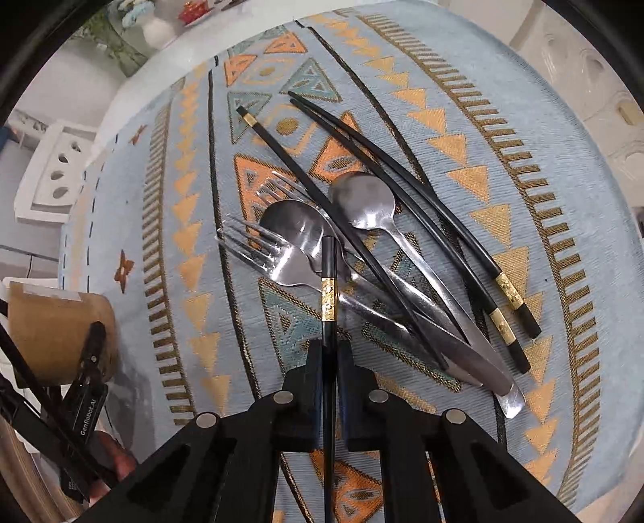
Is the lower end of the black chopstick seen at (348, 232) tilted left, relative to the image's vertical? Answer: No.
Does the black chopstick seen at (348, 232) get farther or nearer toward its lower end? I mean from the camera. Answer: Nearer.
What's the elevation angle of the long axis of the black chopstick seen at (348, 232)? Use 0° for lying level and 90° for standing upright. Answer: 2°.
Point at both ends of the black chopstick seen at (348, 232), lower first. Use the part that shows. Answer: (445, 369) and (238, 106)
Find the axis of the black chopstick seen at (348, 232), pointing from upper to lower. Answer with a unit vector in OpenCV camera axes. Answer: x=0.54, y=0.77, z=-0.35
